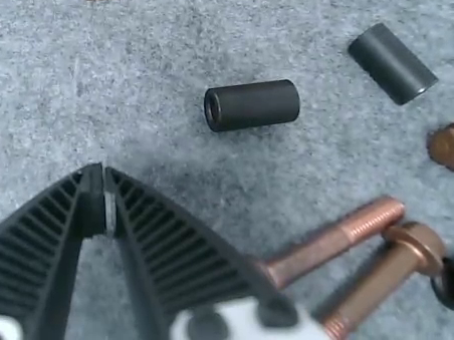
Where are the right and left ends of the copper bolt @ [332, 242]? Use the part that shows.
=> [400, 202] and [267, 279]
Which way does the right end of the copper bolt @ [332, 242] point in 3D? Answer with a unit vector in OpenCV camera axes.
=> x=0.81, y=-0.39, z=0.44
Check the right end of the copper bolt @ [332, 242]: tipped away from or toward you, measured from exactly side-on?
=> away from me
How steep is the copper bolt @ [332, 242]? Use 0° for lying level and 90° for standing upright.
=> 4°
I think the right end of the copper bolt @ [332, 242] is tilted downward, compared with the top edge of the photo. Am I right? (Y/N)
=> N
